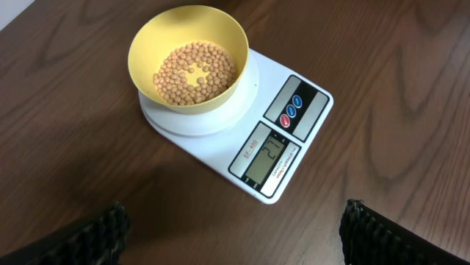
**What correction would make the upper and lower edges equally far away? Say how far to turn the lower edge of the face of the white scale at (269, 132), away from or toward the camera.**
Turn it away from the camera by 18 degrees

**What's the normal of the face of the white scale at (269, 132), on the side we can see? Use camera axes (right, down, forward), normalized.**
(0.03, -0.30, -0.95)

